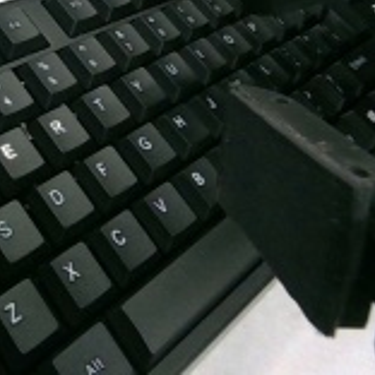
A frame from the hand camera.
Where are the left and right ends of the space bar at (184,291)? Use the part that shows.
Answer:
(123,349) and (244,234)
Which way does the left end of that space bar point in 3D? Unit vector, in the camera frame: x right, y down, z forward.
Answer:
(-0.58, 0.46, -0.67)
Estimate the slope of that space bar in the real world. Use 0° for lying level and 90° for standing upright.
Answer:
1°
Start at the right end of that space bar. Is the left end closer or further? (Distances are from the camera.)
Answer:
closer
